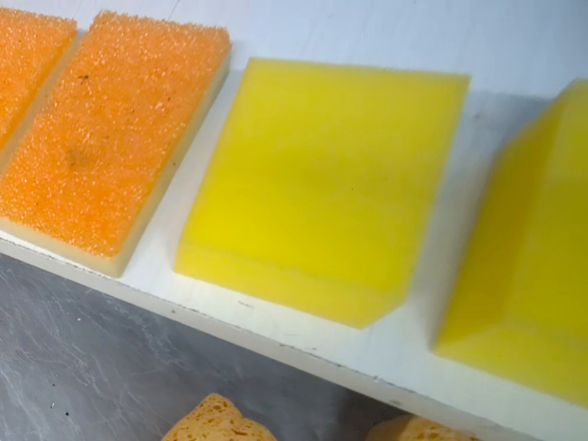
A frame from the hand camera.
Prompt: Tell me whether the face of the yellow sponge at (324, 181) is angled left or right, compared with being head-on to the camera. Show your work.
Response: Normal (right, down, forward): x=0.27, y=-0.52, z=-0.81
Result: right

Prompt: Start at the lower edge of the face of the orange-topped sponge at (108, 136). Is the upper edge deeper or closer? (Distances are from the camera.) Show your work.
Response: Normal (right, down, forward): x=0.26, y=-0.53, z=-0.81
Result: deeper

